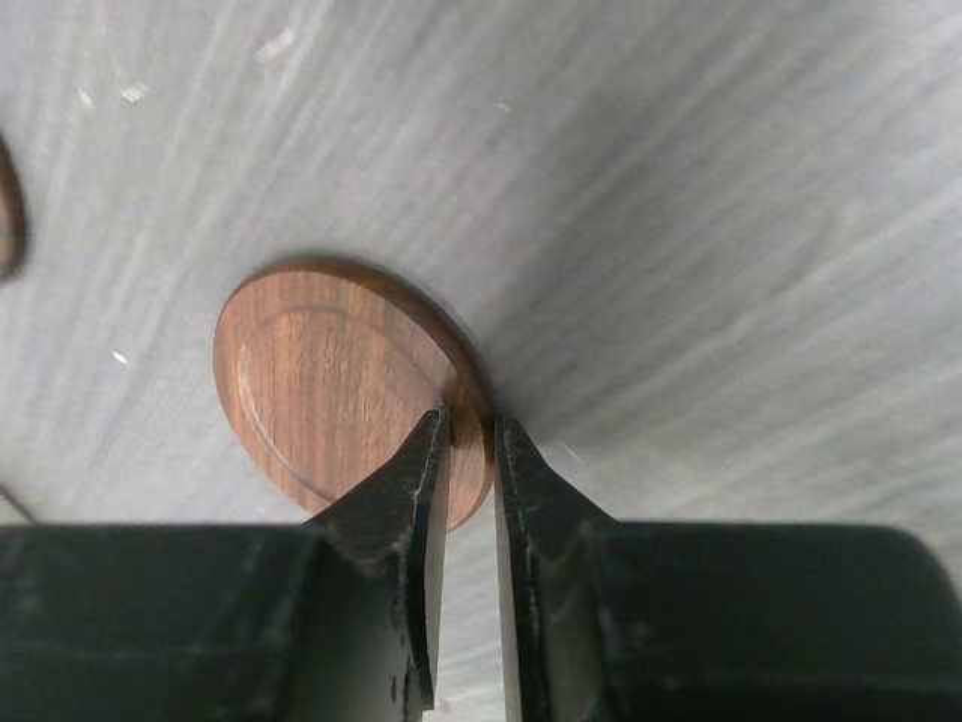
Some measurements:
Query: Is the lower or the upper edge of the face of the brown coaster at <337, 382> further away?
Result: the lower edge
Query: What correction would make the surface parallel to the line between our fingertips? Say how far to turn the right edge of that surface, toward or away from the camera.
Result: turn it away from the camera by 23 degrees
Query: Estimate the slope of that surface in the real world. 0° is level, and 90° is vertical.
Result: 1 degree
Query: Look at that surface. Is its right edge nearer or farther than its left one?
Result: nearer
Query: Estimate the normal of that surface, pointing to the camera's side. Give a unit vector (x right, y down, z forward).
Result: x=-0.40, y=0.45, z=-0.80
